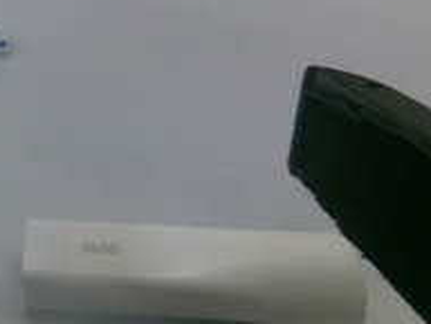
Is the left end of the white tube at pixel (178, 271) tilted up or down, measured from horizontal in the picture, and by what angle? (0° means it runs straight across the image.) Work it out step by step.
Ends: left (23, 269); right (361, 272)
Result: 0 deg
